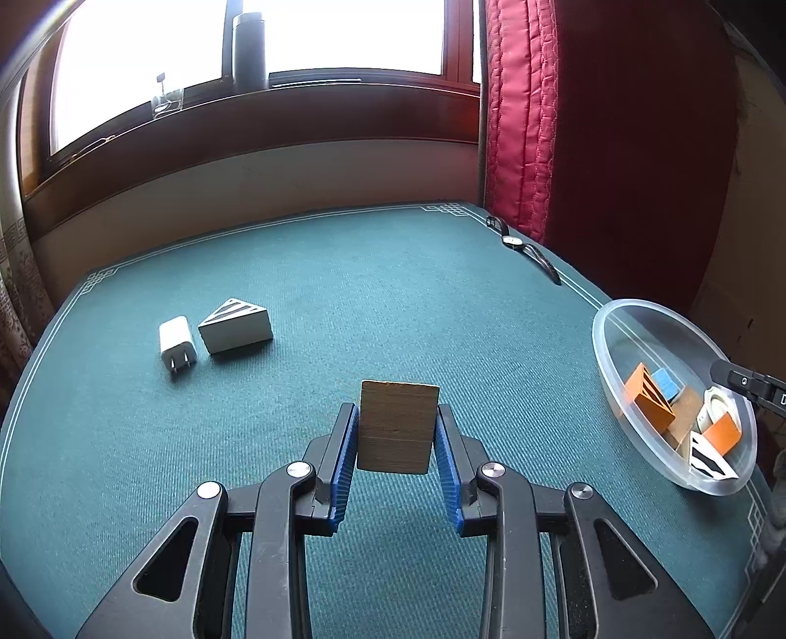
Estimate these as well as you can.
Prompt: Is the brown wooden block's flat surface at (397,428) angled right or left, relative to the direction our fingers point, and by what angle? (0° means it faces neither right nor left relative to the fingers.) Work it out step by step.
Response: Normal (right, down, forward): (-0.04, 0.02, -1.00)
Fingers: (-0.01, -0.22, 0.97)
Result: Left by 3°.

